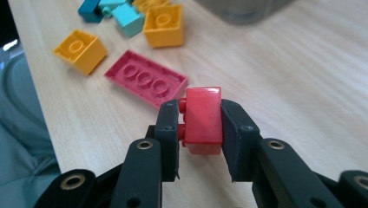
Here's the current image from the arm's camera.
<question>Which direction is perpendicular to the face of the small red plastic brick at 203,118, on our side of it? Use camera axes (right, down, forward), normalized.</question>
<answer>(-0.07, -0.35, -0.93)</answer>
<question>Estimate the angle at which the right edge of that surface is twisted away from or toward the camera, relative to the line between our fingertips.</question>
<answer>Toward the camera by 4°.</answer>
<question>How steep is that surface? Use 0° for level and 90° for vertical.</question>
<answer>9°.</answer>
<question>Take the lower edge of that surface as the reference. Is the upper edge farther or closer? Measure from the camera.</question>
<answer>Farther.</answer>
